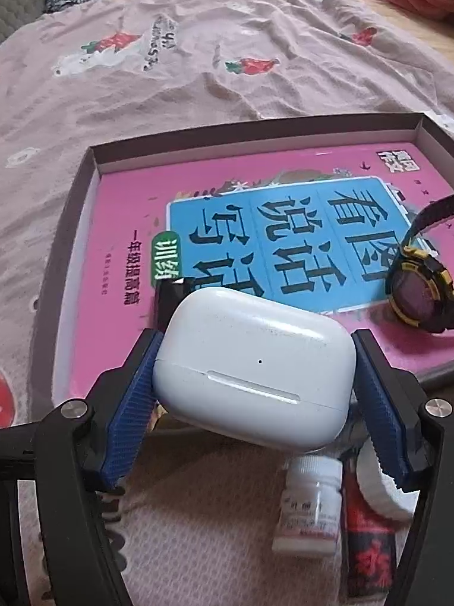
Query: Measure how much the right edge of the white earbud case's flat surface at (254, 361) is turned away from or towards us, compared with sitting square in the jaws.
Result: 4° away
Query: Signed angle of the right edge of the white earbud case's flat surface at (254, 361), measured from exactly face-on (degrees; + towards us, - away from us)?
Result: -4
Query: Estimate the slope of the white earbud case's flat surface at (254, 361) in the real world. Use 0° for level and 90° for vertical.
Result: 9°
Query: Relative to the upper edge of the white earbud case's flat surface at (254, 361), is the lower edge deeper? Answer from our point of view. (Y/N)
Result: N
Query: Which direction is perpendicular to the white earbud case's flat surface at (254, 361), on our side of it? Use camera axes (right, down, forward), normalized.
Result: [0.01, -0.40, -0.92]
